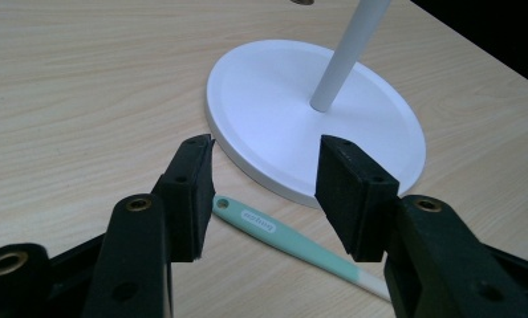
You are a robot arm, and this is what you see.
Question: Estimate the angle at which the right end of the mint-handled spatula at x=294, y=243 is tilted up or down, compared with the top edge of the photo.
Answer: down by 27°

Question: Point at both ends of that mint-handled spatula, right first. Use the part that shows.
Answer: x=391, y=293 and x=212, y=200

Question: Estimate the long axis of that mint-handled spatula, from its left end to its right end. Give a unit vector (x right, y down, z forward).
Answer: x=0.89, y=0.45, z=-0.02

